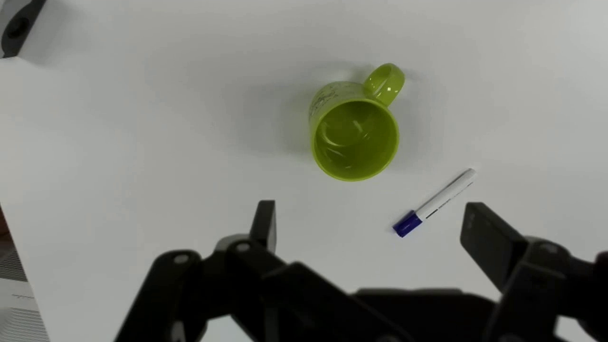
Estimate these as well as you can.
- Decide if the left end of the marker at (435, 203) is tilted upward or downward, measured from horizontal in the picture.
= down
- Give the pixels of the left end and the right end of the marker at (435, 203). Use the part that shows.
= (396, 233) and (476, 172)
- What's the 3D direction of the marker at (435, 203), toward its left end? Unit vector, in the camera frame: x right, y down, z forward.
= (-0.71, 0.65, 0.28)
